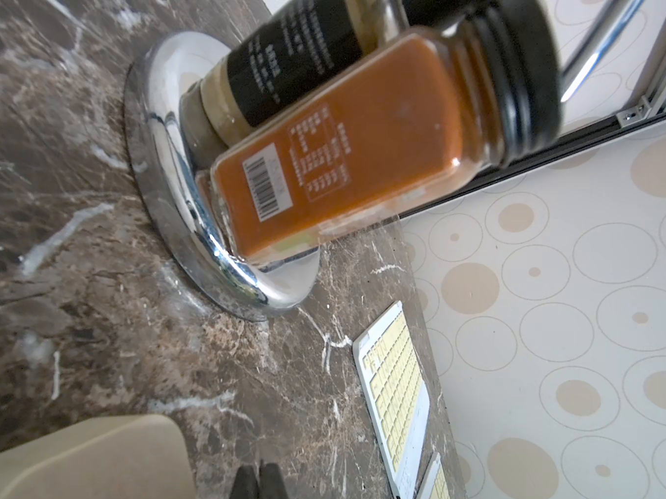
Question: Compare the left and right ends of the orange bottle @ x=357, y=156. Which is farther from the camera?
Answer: the left end

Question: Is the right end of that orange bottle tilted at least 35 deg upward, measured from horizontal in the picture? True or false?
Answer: false

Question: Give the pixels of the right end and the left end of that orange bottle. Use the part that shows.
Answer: x=556, y=56 and x=221, y=223

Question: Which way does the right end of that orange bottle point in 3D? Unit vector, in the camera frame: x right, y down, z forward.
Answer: [0.91, -0.31, -0.26]

